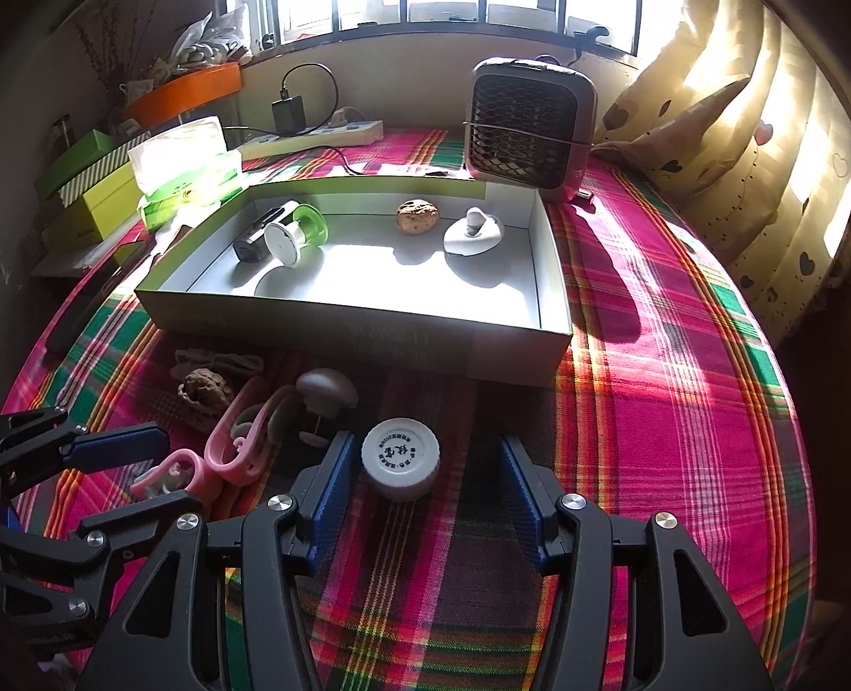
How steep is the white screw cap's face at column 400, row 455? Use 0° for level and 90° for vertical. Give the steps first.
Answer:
Normal (right, down, forward): (-0.01, -0.59, -0.81)
Up: (0.00, -0.65, -0.76)
Result: 4 deg
